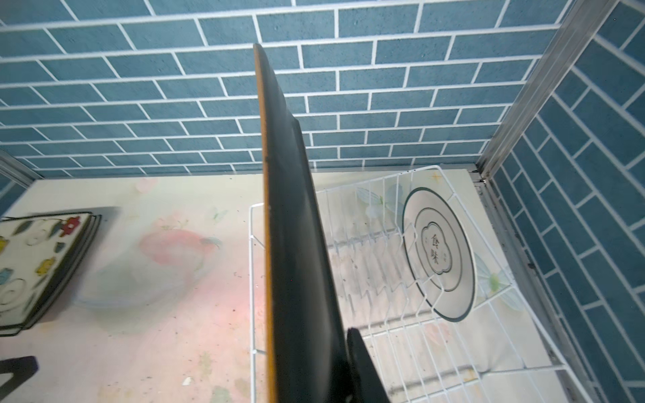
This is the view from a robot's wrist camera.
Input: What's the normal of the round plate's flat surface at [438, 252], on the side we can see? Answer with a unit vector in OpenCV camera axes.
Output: [-0.98, 0.15, -0.14]
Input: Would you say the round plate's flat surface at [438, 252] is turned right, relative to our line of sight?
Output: Nope
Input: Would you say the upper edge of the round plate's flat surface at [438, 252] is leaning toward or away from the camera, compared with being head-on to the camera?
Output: Toward the camera
